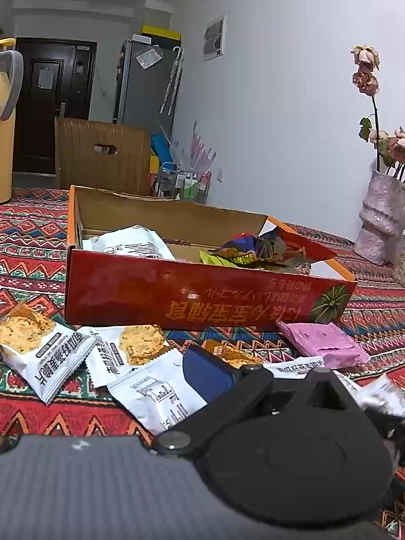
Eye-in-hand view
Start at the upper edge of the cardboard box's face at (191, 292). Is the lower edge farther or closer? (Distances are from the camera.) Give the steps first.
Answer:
Normal (right, down, forward): [0.32, 0.52, -0.79]
Result: Farther.
